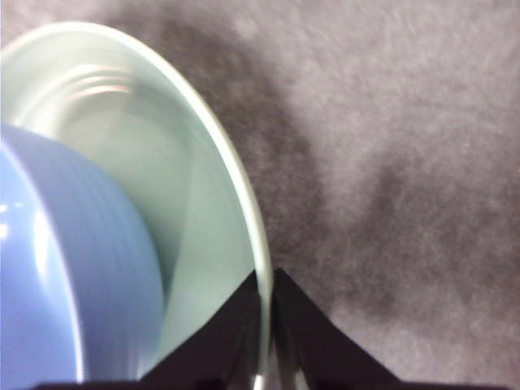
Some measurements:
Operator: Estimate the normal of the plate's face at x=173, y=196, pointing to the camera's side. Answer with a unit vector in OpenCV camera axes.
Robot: x=-0.41, y=0.07, z=-0.91
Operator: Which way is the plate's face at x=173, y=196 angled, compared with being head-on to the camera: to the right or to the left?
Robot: To the left.
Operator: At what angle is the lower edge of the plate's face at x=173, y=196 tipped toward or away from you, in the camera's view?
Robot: Away from me by 5°.
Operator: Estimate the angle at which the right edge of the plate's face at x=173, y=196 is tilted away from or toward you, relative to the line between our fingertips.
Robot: Toward me by 24°.
